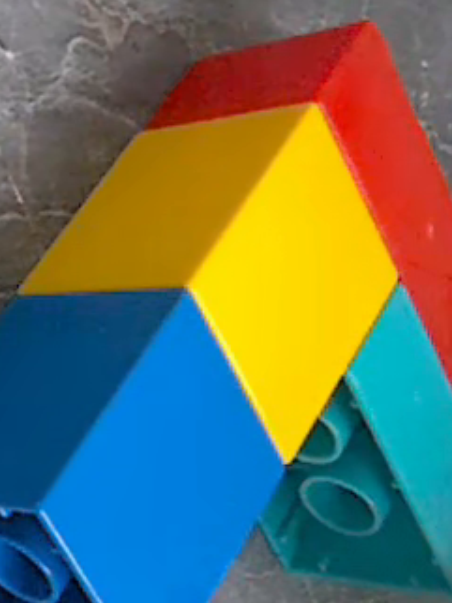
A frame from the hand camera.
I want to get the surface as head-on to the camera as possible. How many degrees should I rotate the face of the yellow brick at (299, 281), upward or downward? Turn it 6 deg downward.
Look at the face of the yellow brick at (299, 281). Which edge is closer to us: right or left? The left edge.
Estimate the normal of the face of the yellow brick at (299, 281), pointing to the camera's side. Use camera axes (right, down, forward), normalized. x=0.80, y=-0.05, z=-0.60
